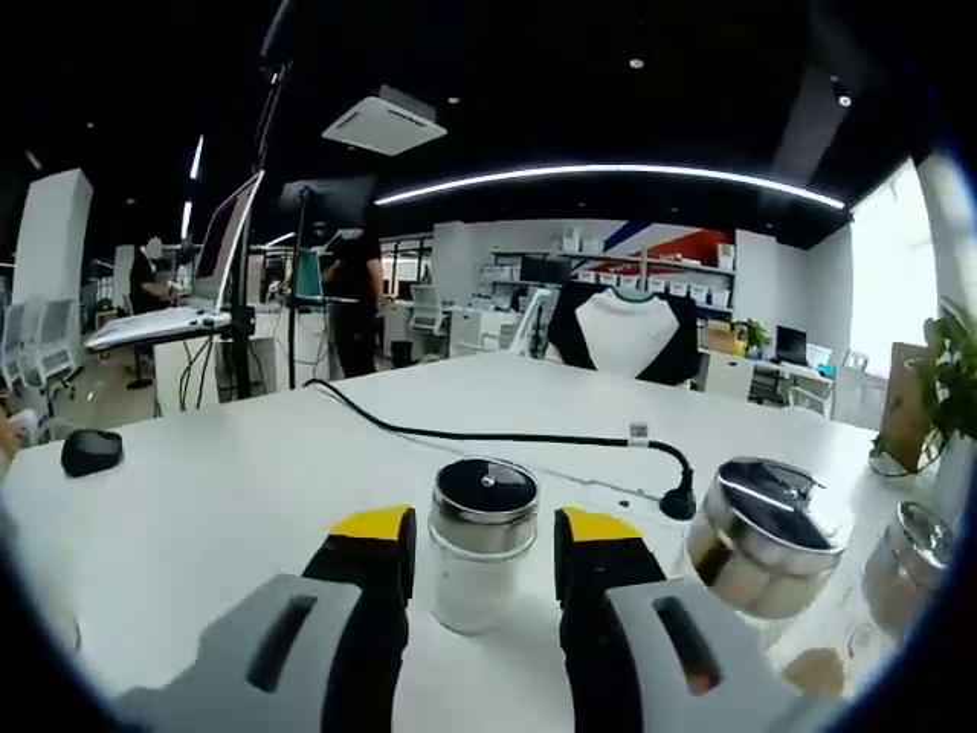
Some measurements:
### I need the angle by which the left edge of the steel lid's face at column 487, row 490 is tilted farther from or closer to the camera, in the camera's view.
closer by 7°

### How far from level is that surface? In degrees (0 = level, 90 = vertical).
4°

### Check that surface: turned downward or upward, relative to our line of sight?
up

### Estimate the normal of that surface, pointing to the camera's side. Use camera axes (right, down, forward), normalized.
[0.07, -0.96, -0.27]

